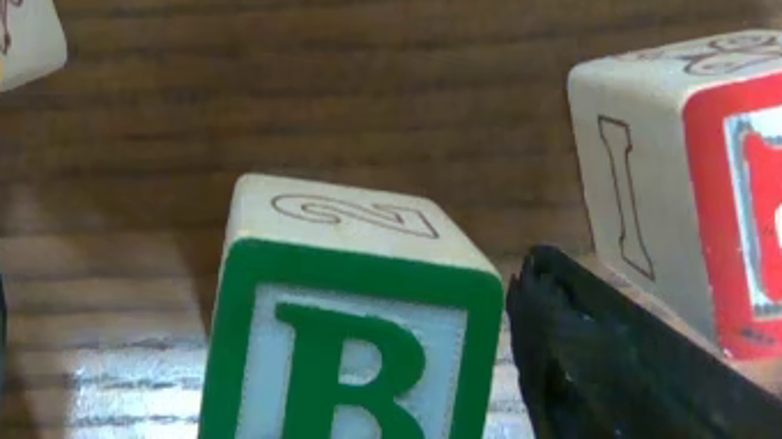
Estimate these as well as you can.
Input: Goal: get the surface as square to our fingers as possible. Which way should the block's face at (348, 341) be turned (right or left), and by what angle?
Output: Turn it 2° right.
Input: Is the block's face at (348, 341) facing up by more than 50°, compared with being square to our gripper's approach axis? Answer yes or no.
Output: No.
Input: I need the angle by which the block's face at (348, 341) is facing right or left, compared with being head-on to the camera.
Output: 6° right.
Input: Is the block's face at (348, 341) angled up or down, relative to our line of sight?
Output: Down.
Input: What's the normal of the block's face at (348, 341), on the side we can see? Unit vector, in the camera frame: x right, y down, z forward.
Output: [0.15, 0.25, -0.96]
